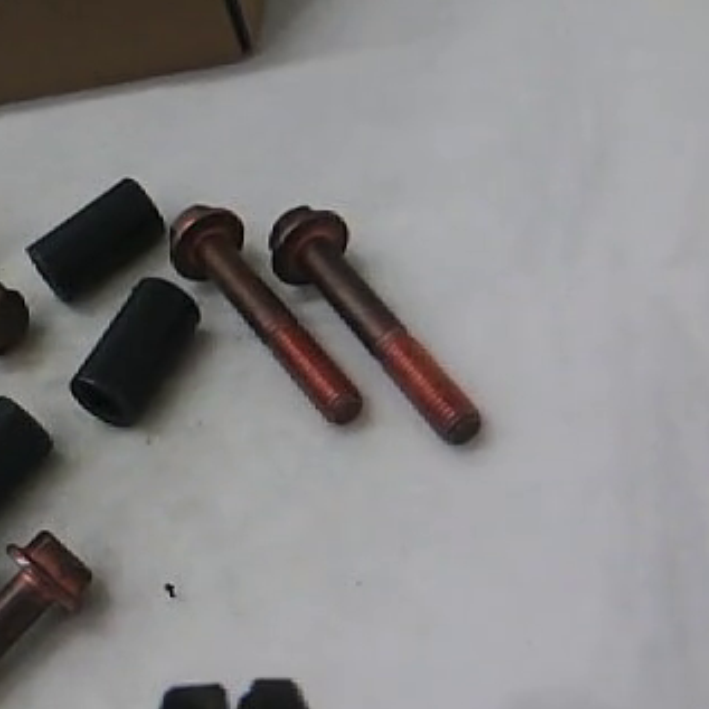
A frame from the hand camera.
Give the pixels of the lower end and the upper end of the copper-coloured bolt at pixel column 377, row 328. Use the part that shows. column 471, row 440 and column 283, row 215
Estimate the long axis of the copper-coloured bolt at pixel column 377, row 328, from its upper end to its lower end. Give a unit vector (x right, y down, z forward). (0.49, 0.62, -0.61)
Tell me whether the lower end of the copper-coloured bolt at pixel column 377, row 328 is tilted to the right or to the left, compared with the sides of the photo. To the right.
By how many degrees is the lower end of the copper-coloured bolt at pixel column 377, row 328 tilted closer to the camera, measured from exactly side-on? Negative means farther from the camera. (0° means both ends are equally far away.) 39
